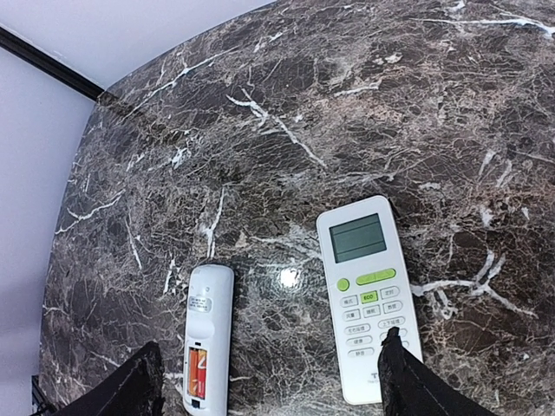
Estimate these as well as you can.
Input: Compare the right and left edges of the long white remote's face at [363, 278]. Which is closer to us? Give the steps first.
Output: Normal (right, down, forward): (-0.49, -0.29, -0.82)
Result: Right.
